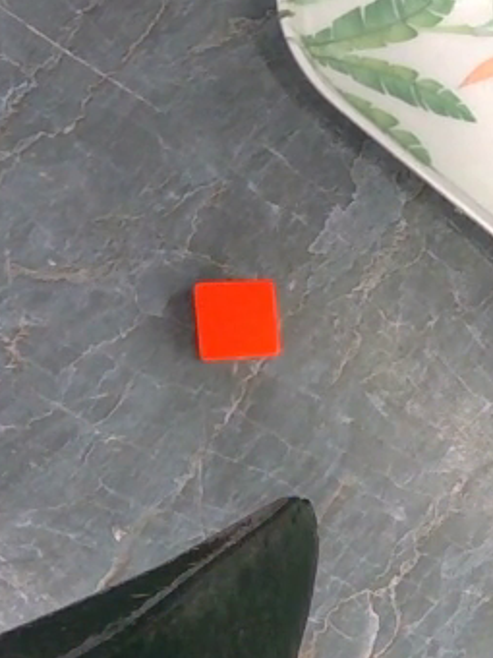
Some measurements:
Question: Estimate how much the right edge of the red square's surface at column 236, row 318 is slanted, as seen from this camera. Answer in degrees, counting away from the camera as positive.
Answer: 3

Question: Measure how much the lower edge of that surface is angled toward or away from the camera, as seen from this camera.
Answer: 2° toward

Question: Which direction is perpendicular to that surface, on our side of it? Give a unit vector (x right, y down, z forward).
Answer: x=0.07, y=-0.02, z=-1.00

